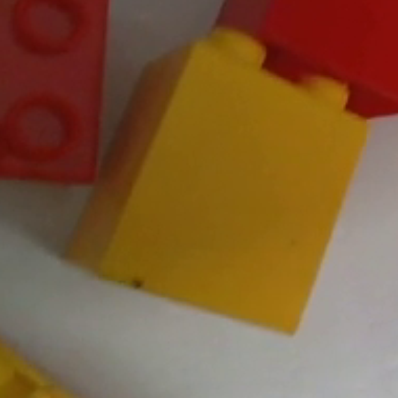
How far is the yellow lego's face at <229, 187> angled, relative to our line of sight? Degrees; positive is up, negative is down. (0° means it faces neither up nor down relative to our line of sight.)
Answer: 0
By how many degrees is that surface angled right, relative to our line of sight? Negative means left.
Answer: 17
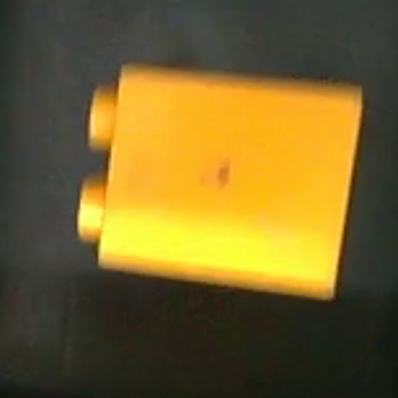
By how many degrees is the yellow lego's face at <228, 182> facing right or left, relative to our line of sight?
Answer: 2° left
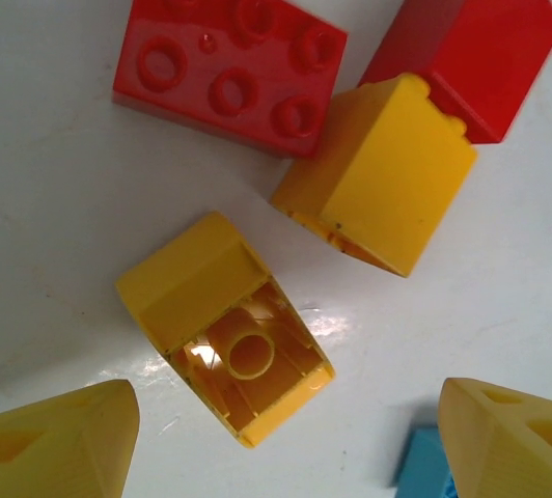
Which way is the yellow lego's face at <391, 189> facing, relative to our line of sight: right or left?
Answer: right
